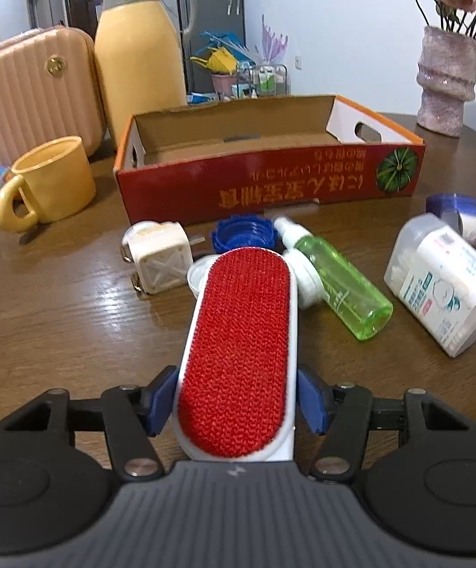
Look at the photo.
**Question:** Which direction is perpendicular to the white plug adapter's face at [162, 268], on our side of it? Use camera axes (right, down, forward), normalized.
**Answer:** x=0.39, y=0.59, z=-0.71

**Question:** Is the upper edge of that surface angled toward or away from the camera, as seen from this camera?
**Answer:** Toward.

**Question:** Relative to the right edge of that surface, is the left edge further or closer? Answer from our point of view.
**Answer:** Closer.

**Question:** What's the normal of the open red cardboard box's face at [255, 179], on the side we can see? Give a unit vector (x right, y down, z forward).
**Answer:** x=0.23, y=0.72, z=-0.66

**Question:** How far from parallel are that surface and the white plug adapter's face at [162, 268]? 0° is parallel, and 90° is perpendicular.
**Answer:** 12°.

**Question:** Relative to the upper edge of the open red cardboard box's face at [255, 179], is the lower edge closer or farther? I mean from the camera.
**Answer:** Farther.

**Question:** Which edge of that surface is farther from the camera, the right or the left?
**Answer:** Right.

